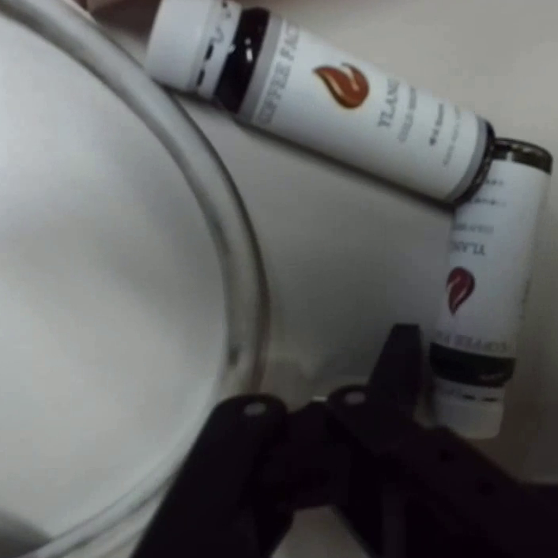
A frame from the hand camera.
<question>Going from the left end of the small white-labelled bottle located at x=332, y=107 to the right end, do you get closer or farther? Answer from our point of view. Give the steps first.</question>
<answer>Ends: right x=485, y=175; left x=153, y=26
Axis, left to right (right, down, forward): x=0.94, y=0.28, z=0.20
Result: Farther</answer>
